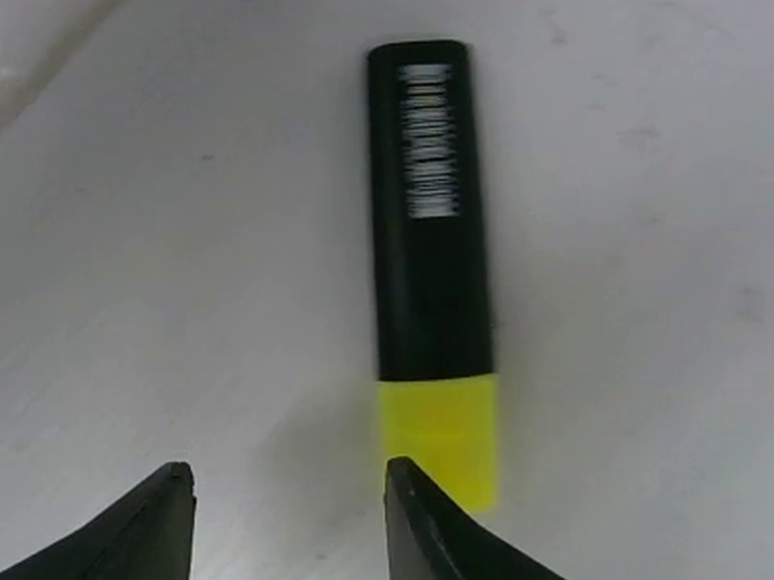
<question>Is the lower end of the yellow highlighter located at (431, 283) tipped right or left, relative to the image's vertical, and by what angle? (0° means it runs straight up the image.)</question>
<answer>4° right</answer>
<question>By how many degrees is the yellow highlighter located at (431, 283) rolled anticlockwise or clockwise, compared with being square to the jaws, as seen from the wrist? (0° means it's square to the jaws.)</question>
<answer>6° anticlockwise</answer>
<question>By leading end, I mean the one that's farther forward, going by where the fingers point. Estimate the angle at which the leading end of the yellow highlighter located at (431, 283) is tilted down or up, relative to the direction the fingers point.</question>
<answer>47° up</answer>
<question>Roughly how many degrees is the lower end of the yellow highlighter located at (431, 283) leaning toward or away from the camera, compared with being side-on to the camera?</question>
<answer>1° away</answer>
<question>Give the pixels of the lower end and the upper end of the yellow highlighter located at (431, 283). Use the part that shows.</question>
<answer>(446, 512) and (415, 40)</answer>
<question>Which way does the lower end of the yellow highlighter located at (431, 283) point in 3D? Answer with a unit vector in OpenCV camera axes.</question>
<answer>[0.08, 1.00, 0.02]</answer>
